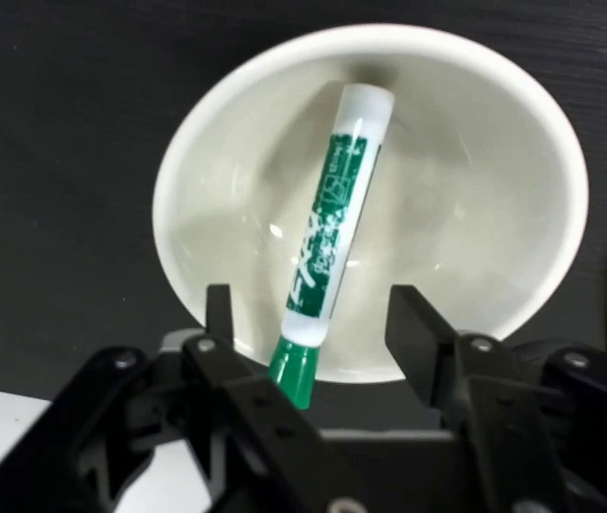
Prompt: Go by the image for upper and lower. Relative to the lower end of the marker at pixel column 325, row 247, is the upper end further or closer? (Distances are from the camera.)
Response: Closer.

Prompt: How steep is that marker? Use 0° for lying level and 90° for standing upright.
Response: 24°.

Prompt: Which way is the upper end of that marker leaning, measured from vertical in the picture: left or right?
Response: Right.

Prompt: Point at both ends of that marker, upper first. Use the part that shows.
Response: column 369, row 85 and column 284, row 403

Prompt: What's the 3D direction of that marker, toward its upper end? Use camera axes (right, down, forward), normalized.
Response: [0.24, -0.95, -0.17]

